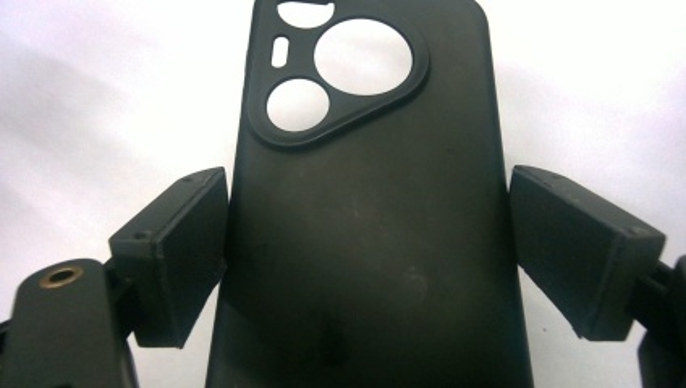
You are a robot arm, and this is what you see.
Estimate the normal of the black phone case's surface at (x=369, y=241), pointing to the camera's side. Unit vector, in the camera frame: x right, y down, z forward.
[-0.02, -0.25, -0.97]
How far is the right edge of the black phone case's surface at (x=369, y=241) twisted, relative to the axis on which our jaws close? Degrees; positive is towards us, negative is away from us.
2
